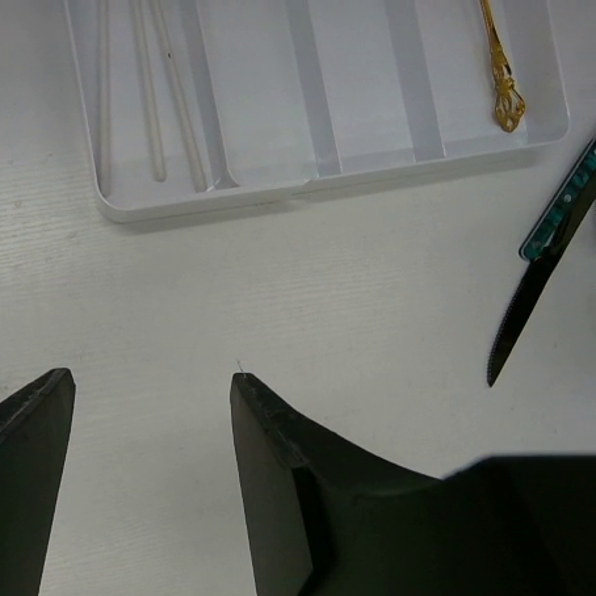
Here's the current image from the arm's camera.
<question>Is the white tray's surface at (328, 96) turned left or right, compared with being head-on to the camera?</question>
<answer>right</answer>
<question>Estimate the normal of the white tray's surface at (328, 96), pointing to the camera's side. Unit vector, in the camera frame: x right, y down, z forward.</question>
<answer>x=0.37, y=-0.06, z=-0.93</answer>
